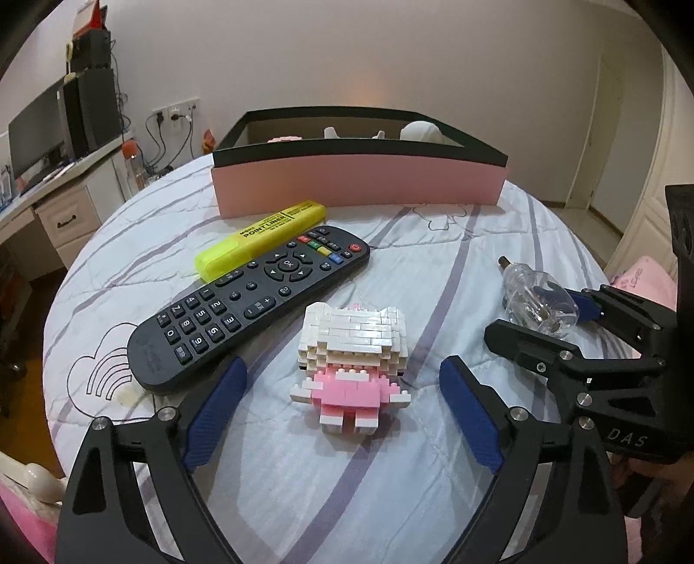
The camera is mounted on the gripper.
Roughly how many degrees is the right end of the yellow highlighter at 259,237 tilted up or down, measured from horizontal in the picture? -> 28° up
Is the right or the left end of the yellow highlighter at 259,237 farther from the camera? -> right
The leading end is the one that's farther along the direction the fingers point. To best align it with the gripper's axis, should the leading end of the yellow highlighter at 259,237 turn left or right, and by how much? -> turn it 43° left
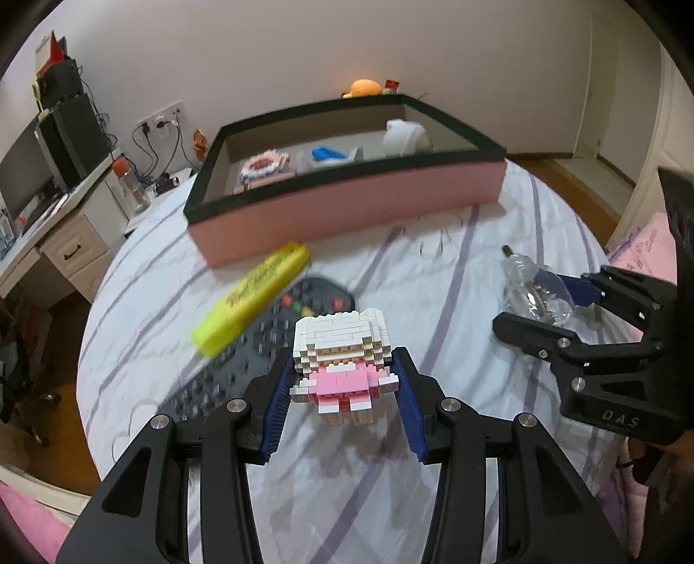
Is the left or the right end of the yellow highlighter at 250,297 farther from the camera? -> right
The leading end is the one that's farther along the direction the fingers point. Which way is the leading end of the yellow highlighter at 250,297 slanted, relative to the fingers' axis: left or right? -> right
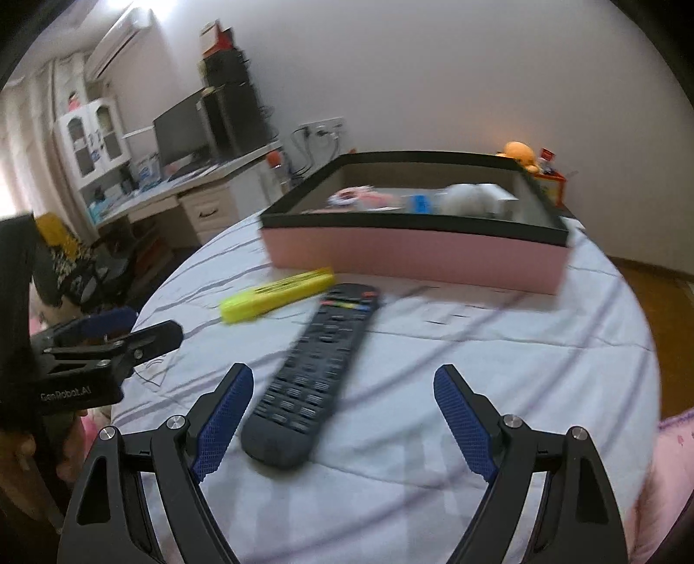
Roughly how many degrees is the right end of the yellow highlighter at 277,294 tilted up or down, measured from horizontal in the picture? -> 20° up
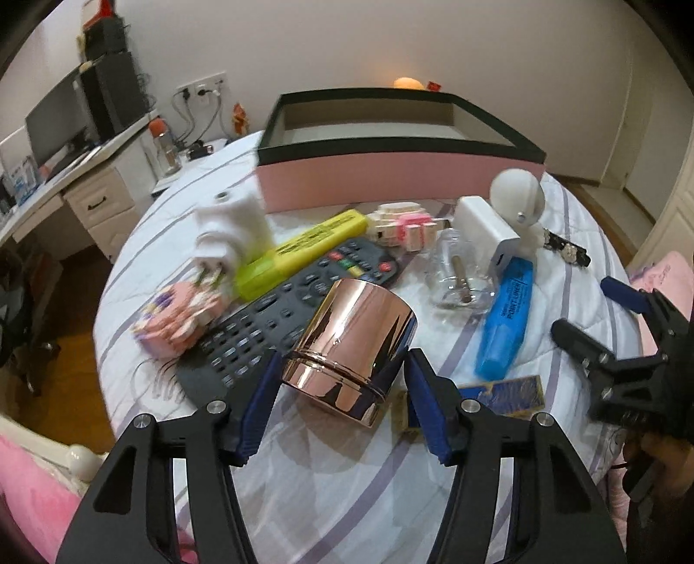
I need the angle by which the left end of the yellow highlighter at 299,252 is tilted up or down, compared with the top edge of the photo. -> 33° down
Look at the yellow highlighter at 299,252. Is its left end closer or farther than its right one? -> closer
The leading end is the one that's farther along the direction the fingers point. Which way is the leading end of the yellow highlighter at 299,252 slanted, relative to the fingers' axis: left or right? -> right
